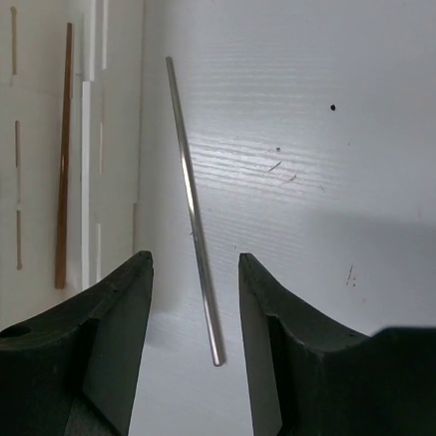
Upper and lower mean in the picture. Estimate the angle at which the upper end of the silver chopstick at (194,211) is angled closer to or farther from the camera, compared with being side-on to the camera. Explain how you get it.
Ends: upper (169,57); lower (220,366)
Axis, lower to upper (right, down, forward): x=-0.16, y=-0.98, z=-0.06
Result: 3 degrees closer to the camera
